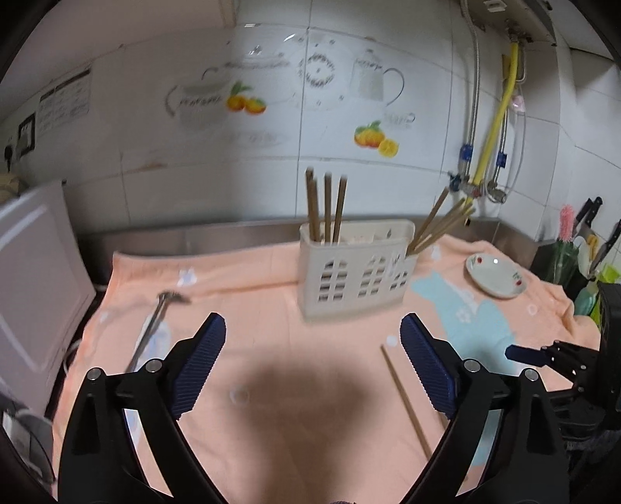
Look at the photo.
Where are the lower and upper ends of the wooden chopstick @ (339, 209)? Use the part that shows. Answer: (334, 243) and (343, 176)
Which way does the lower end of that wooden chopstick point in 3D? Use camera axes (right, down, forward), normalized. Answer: (-0.01, 0.62, 0.78)
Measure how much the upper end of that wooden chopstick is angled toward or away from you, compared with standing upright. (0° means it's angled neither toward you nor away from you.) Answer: toward by 22 degrees
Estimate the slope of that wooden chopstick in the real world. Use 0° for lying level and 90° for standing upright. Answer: 68 degrees
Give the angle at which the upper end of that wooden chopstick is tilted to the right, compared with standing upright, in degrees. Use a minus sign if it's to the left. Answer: 0
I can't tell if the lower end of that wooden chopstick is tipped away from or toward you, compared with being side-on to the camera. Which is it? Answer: away
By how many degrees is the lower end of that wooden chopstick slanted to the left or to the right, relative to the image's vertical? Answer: left by 7 degrees
